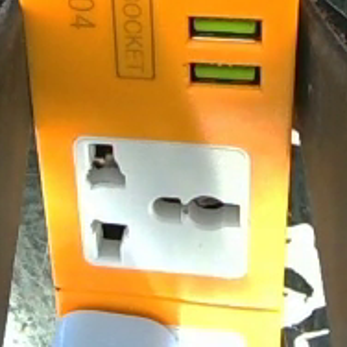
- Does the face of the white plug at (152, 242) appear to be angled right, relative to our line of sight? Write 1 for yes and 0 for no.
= 0
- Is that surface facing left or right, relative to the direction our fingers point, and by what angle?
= 8 degrees left
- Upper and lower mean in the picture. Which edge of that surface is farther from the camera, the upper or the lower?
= the lower edge
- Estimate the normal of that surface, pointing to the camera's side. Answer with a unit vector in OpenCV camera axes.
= [-0.12, 0.65, -0.75]
